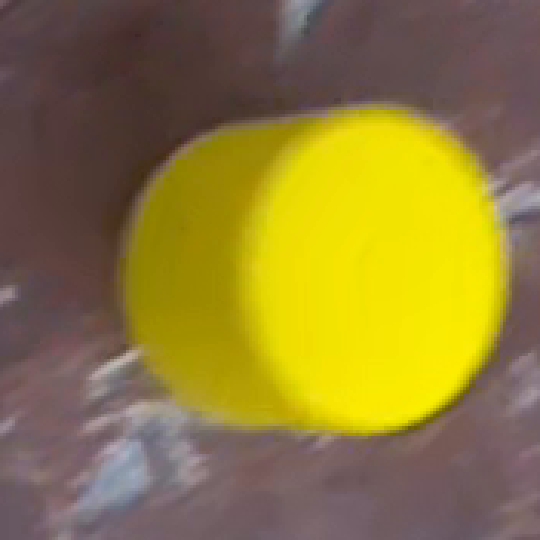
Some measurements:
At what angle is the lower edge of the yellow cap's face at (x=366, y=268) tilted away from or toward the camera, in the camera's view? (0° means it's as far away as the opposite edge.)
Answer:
1 degree toward
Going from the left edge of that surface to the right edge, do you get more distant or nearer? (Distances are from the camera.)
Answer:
More distant
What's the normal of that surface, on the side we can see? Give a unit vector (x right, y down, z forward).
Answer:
x=0.42, y=-0.01, z=-0.91
